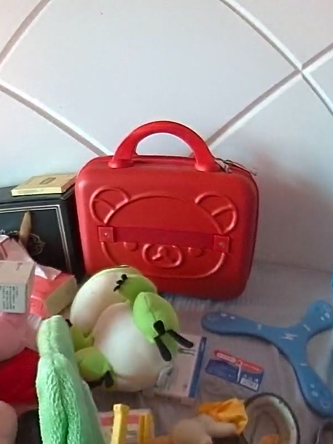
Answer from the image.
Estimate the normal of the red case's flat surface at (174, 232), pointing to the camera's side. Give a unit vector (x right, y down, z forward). (-0.11, 0.31, -0.94)
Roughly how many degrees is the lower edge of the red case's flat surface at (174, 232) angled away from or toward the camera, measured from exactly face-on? 20 degrees away from the camera
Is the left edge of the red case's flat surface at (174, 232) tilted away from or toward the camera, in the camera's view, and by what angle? 6 degrees away from the camera
